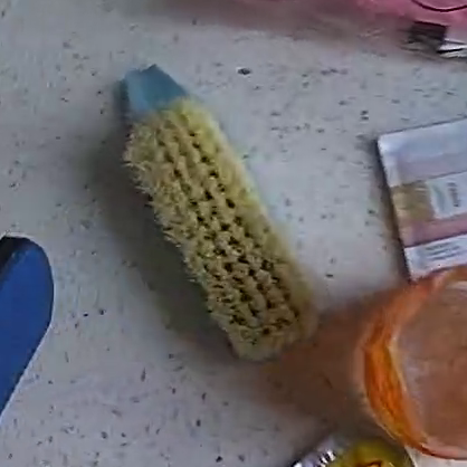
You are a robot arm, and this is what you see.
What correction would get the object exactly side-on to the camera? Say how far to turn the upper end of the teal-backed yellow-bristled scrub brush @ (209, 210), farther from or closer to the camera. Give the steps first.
Ends: upper (137, 70); lower (288, 347)
Axis, lower to upper (right, down, forward): (-0.48, -0.87, 0.13)
Result: turn it 11 deg closer to the camera
